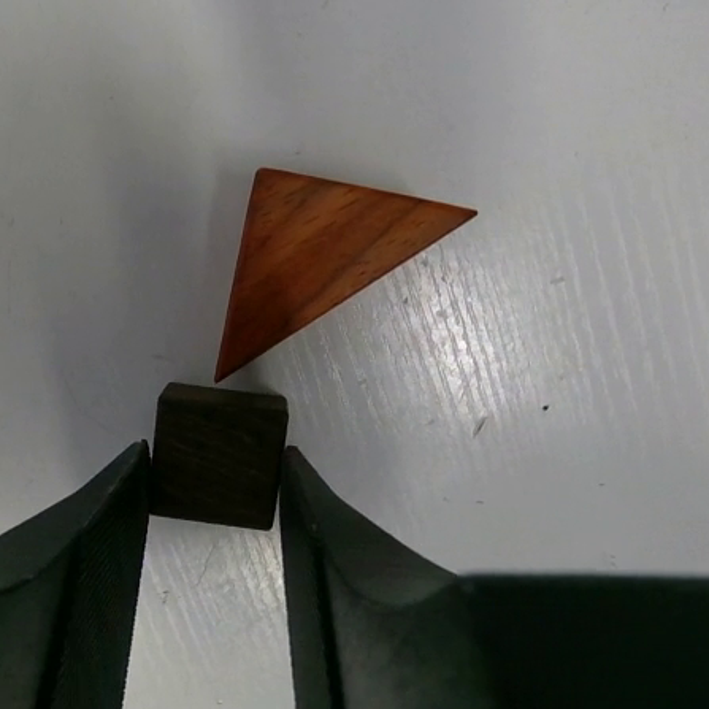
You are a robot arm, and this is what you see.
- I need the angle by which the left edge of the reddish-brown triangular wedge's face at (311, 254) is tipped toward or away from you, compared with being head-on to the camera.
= toward me by 4 deg
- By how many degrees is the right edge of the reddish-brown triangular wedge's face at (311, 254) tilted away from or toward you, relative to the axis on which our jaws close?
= toward me by 2 deg
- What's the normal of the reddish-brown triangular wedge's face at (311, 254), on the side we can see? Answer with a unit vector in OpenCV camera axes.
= [0.14, 0.19, -0.97]
